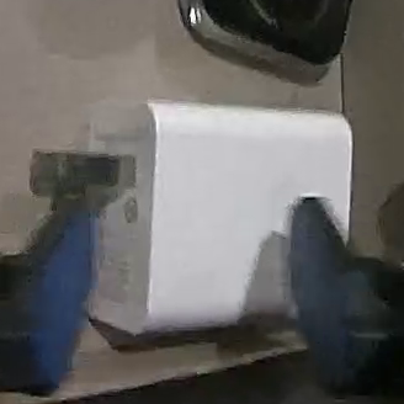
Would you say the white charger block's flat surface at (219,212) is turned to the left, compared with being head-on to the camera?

no

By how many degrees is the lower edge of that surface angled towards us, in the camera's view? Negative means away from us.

-7

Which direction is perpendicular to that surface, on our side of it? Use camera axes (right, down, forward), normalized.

[0.55, 0.09, -0.83]

